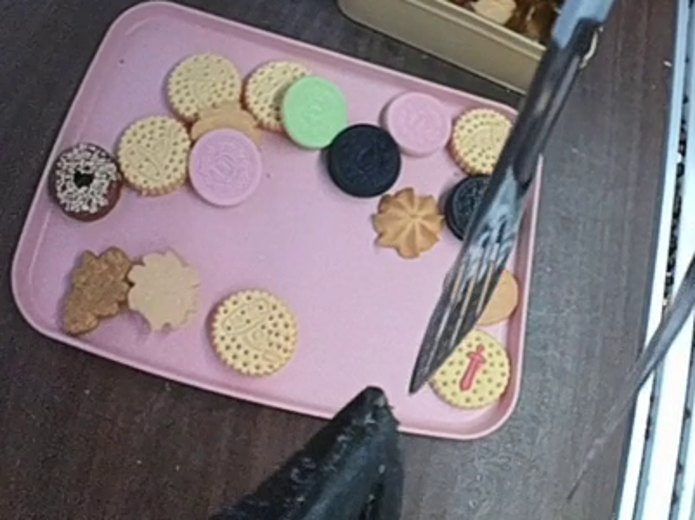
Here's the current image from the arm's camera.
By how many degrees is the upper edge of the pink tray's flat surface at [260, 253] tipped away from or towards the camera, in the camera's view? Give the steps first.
Normal (right, down, forward): x=0.10, y=-0.21, z=-0.97
Result: Away by 12 degrees.

